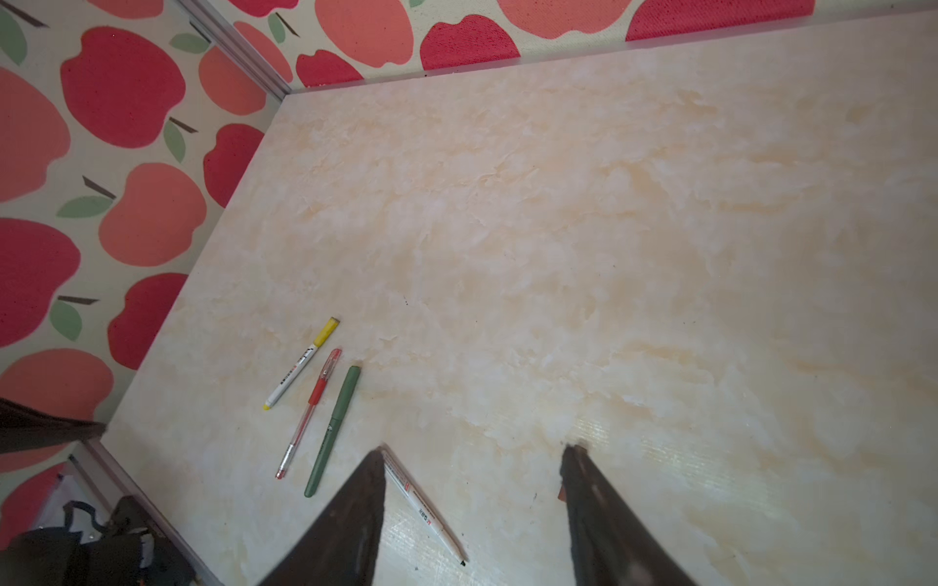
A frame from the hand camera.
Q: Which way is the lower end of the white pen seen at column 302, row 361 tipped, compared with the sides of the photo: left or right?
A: left
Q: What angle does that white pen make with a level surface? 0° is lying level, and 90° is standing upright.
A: 0 deg
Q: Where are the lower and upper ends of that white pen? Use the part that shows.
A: column 264, row 409 and column 336, row 319
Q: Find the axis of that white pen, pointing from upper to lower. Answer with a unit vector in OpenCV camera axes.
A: [-0.64, 0.77, 0.00]
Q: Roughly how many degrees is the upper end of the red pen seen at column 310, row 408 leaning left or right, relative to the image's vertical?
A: 24 deg right
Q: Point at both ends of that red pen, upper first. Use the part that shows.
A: column 337, row 347 and column 278, row 479
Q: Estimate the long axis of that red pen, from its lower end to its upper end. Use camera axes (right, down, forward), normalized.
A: [0.37, -0.91, 0.16]
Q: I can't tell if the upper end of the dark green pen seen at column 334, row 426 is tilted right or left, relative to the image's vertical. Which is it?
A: right
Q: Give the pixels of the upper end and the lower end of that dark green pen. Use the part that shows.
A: column 356, row 365 and column 308, row 497
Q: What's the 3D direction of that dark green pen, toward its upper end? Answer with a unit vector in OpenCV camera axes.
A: [0.31, -0.93, 0.19]
